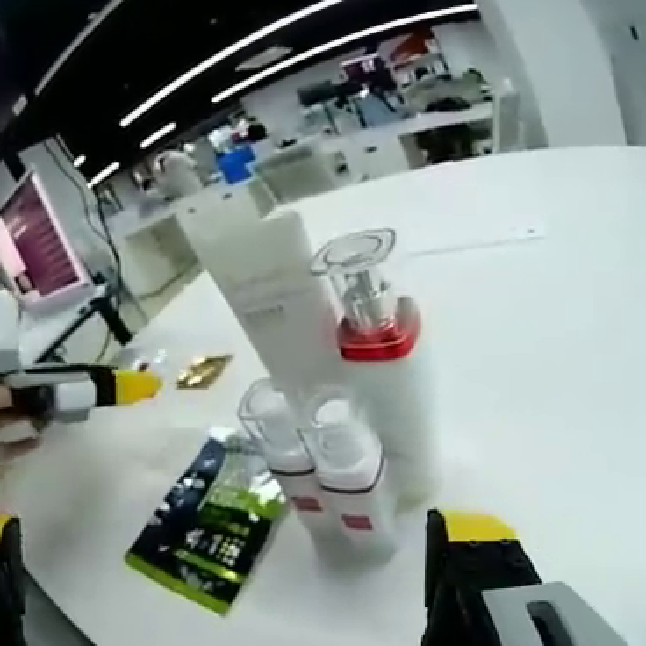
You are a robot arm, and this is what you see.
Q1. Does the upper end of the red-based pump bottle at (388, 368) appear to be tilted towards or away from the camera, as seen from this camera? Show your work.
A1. Ends: upper (343, 236); lower (419, 504)
Axis, lower to upper (right, down, forward): (-0.34, -0.87, -0.36)
Result: towards

